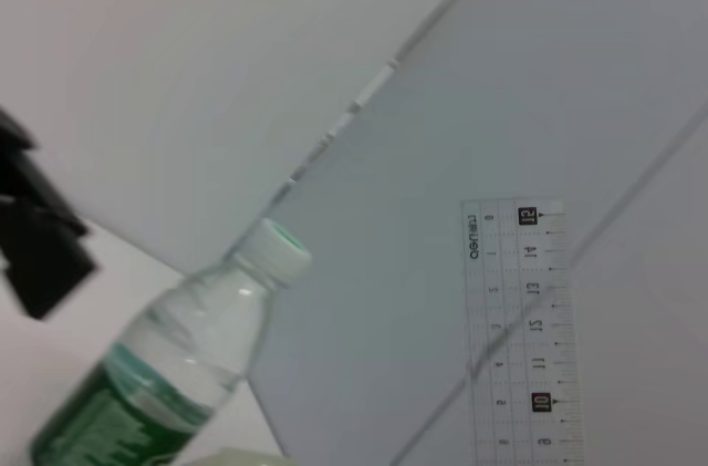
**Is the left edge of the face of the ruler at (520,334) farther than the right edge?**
yes

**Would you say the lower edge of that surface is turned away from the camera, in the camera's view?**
no

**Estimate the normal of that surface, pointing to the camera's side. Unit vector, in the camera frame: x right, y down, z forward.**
x=-0.64, y=-0.49, z=-0.59

